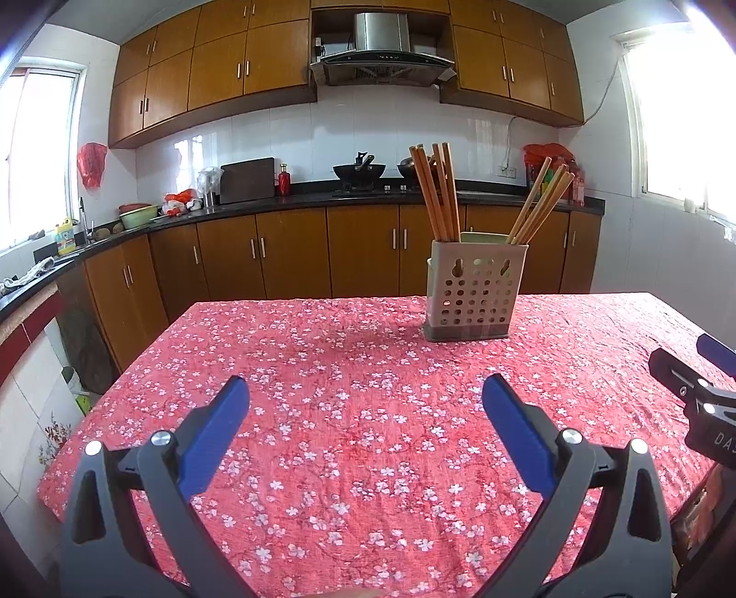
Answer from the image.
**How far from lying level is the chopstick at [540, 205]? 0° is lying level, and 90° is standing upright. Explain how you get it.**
Ends: upper [565, 164]; lower [514, 246]
Axis, lower to upper (right, down, forward): (0.40, -0.74, -0.54)
Up: (-0.01, -0.92, -0.40)
Result: 63 deg

